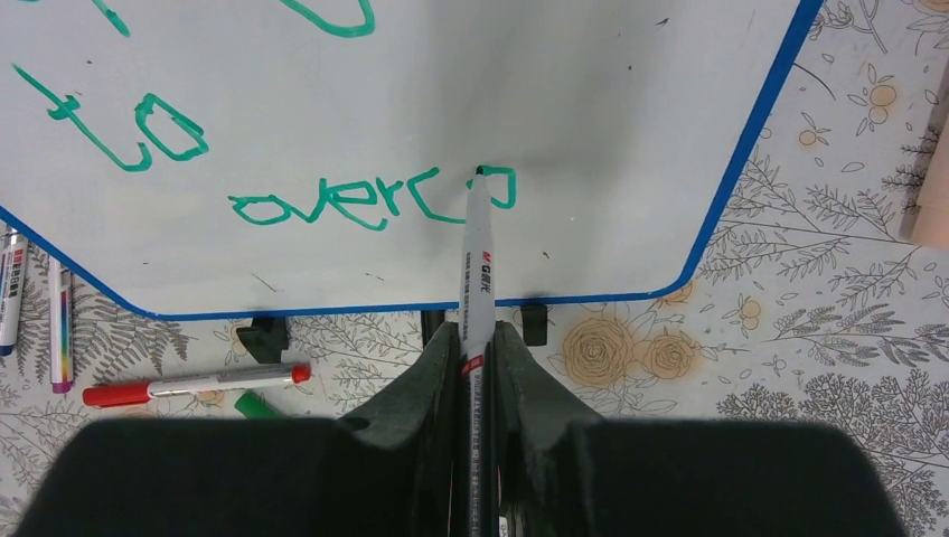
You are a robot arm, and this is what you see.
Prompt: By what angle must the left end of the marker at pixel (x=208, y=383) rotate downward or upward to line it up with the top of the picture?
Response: Turn it up by 7 degrees

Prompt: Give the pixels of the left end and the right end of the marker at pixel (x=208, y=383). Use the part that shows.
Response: (x=83, y=400) and (x=310, y=370)

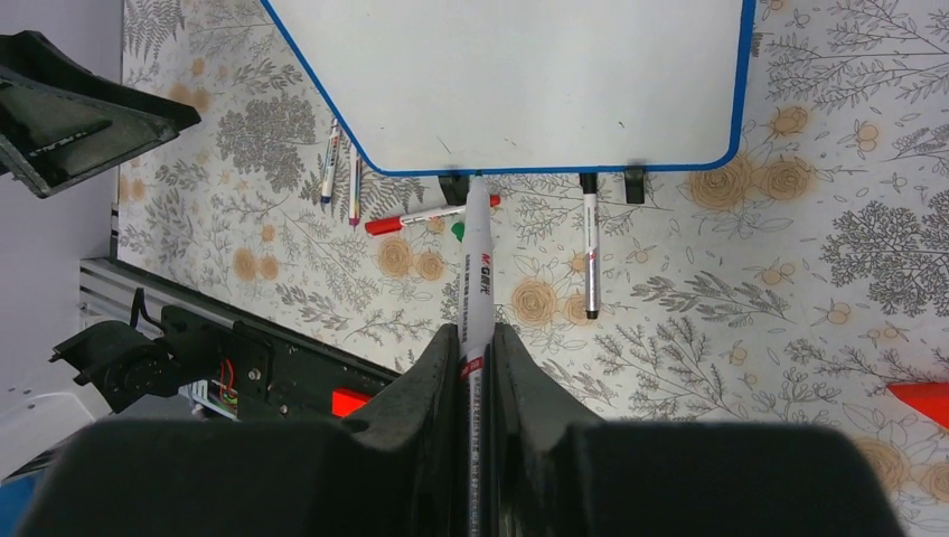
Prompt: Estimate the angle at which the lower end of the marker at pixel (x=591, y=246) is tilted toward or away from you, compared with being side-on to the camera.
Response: Away by 4 degrees

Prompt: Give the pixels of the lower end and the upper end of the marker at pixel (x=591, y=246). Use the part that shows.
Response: (x=593, y=319) and (x=589, y=173)

